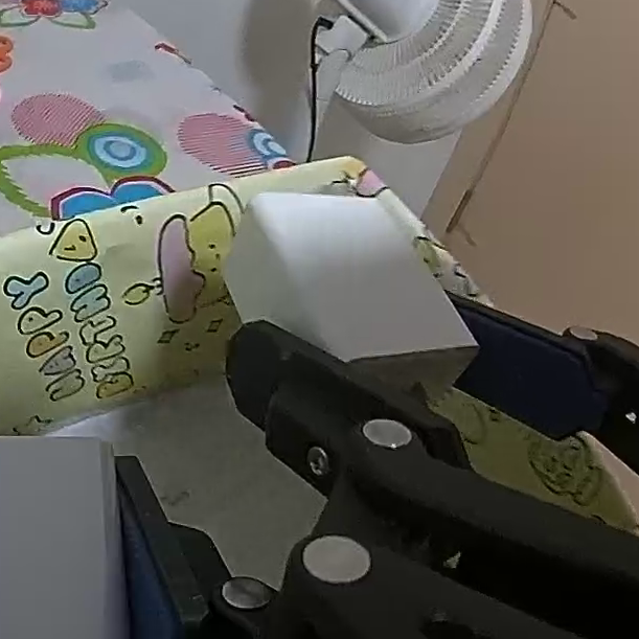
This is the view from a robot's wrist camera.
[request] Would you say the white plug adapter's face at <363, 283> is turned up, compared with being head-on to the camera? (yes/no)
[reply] yes
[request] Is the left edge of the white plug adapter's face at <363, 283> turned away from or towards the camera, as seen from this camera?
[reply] towards the camera
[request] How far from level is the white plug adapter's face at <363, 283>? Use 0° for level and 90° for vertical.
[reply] 2°
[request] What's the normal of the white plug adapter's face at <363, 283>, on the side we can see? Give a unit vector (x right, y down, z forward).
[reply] [0.40, -0.63, -0.66]
